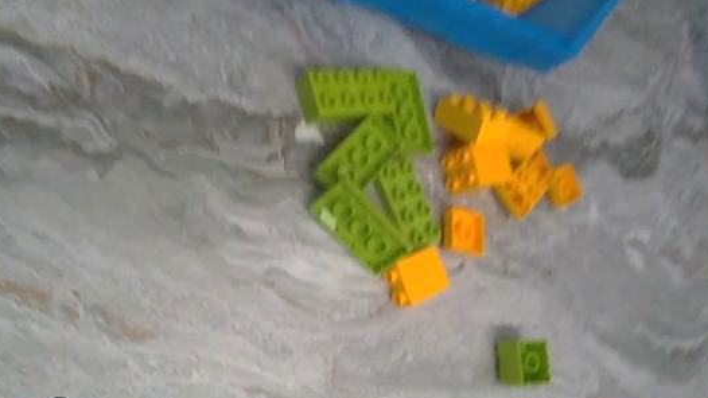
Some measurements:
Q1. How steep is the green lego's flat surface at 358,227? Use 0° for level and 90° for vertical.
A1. 33 deg

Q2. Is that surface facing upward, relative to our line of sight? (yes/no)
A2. No

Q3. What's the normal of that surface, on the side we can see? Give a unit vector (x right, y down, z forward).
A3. [0.22, 0.19, -0.96]

